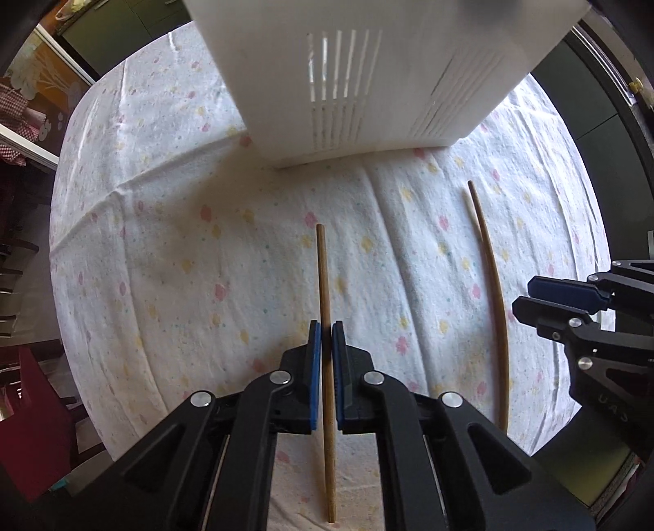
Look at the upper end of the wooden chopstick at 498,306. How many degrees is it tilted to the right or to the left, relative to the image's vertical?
to the left by 7°
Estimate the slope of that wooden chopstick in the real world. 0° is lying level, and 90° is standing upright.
1°
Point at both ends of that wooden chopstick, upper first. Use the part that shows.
467,181 and 500,434
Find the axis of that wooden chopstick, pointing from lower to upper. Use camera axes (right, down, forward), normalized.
x=-0.24, y=-0.97, z=0.05
